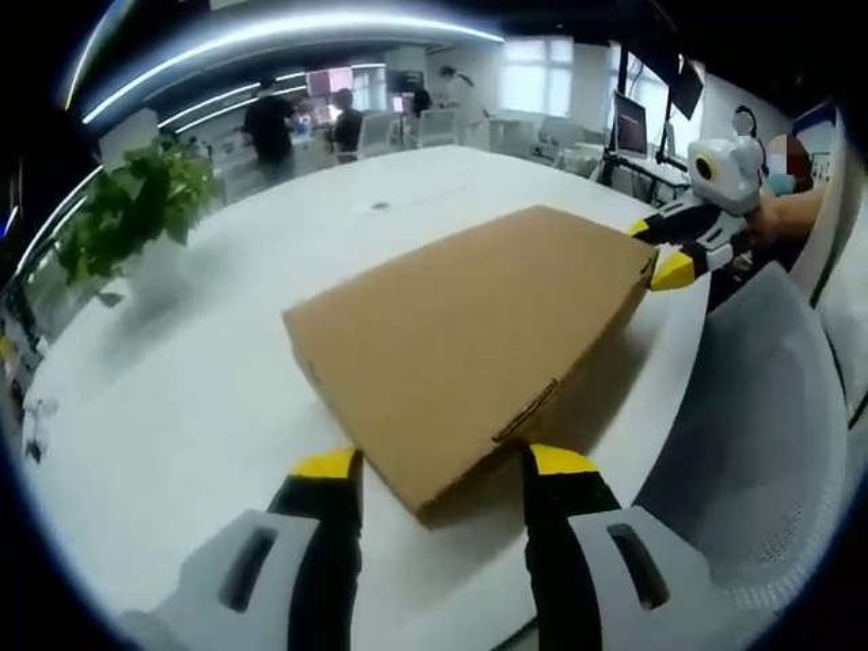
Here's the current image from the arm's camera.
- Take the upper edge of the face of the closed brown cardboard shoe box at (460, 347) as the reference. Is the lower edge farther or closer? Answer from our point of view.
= closer
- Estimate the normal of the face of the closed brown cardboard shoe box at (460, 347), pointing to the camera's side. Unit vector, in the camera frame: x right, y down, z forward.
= x=-0.08, y=-0.72, z=-0.69
